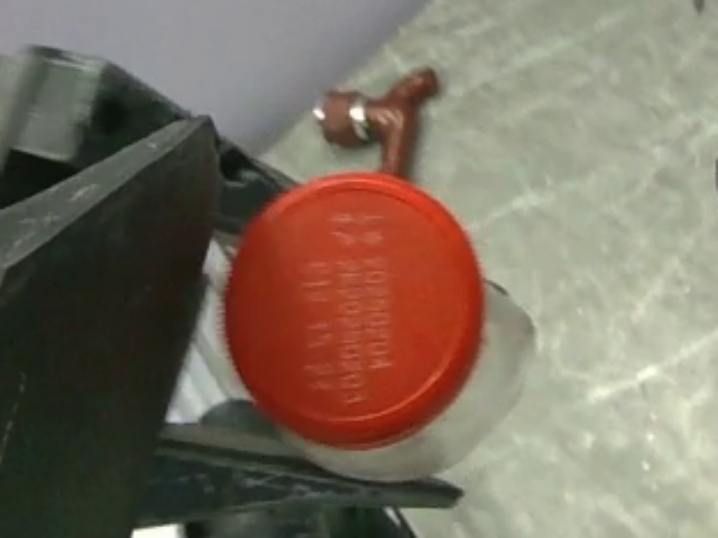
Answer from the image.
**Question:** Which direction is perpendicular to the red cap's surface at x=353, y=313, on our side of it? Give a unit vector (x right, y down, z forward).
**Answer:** [-0.18, -0.13, -0.97]

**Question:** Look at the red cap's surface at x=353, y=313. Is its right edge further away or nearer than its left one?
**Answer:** nearer

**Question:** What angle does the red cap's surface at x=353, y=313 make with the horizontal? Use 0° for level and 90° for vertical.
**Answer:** 22 degrees

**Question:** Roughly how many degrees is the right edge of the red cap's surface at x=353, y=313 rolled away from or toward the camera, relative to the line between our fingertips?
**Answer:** 3 degrees toward the camera

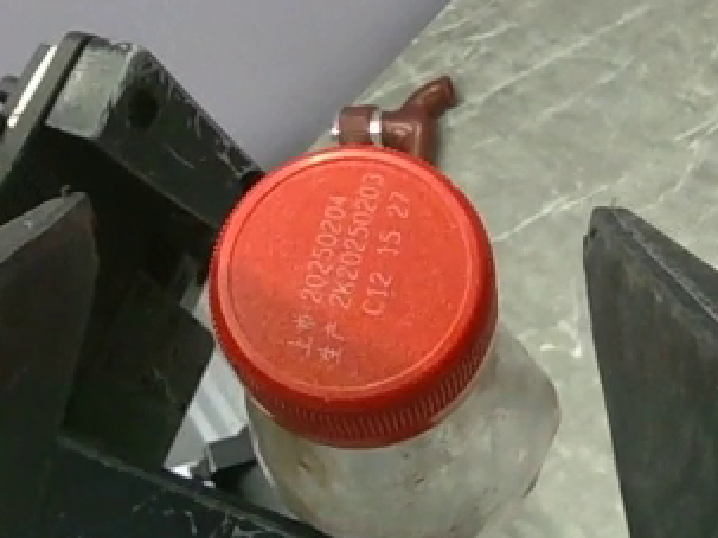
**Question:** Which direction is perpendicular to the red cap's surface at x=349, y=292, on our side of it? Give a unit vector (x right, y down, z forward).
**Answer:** [-0.18, -0.34, -0.92]

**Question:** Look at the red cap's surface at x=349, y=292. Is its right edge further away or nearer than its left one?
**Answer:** nearer

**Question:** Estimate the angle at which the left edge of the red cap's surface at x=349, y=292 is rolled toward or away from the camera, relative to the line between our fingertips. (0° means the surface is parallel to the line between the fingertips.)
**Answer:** 9 degrees away from the camera

